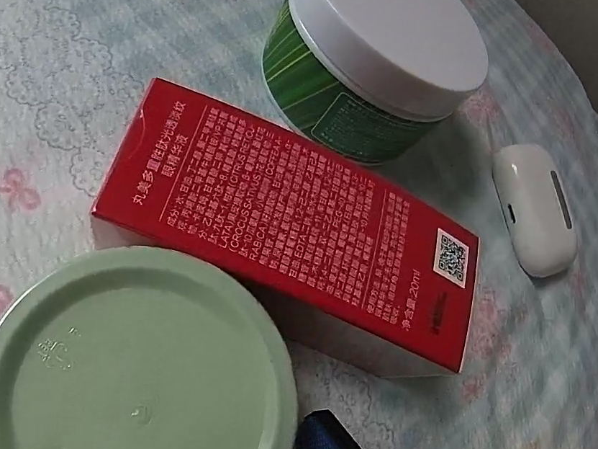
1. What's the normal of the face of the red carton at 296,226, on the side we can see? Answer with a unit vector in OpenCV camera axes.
[0.39, -0.32, -0.86]
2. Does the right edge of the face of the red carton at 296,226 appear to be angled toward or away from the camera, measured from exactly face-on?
away from the camera
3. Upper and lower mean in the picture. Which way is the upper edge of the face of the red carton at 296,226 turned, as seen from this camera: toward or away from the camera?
away from the camera
